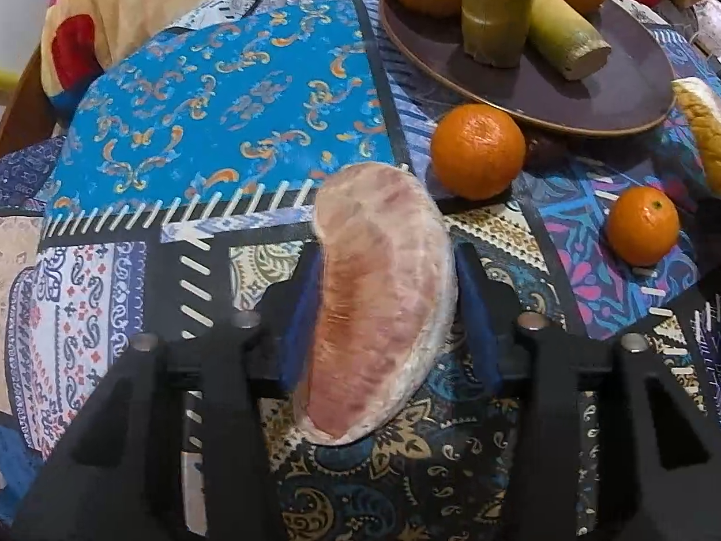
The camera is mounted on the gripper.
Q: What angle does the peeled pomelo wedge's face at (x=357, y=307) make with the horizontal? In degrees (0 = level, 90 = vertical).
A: 23 deg
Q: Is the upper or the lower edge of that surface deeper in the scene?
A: Upper
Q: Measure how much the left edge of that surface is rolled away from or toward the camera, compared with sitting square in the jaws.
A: 22 deg away
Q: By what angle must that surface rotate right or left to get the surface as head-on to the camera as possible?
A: Turn it 26 deg right
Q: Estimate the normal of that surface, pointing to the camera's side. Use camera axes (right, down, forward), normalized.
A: (-0.42, -0.32, -0.85)
